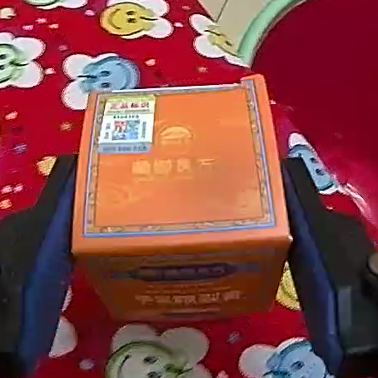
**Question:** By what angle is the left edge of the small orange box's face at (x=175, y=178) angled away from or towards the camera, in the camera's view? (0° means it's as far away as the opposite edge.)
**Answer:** Away by 4°

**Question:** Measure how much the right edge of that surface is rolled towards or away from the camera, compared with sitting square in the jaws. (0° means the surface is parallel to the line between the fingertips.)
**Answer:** Towards by 3°

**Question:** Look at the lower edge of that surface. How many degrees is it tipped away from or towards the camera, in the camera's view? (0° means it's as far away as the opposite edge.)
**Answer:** Towards by 30°

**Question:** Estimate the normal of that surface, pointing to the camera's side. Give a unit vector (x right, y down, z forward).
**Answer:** (-0.03, -0.48, -0.87)

